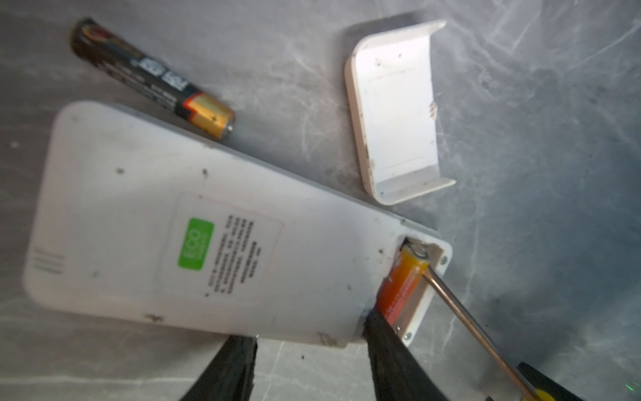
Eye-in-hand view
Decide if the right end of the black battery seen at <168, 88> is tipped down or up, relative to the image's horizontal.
Down
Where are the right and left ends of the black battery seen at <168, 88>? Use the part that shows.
<233, 129> and <72, 29>
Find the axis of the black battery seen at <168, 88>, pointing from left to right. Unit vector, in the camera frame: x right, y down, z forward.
(0.84, 0.47, 0.29)
